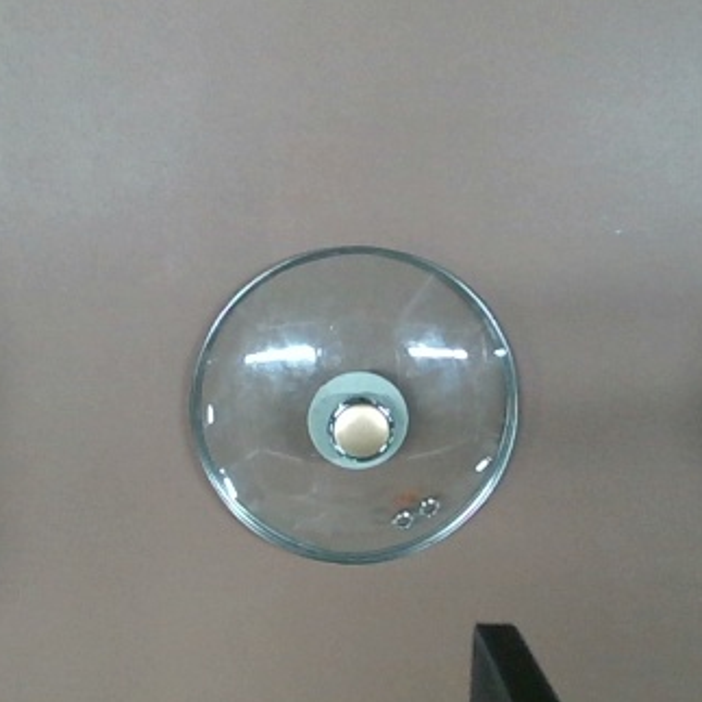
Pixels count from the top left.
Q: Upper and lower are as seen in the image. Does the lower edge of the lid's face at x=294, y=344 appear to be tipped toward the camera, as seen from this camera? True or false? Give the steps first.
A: Normal (right, down, forward): [0.06, 0.17, -0.98]
Result: False
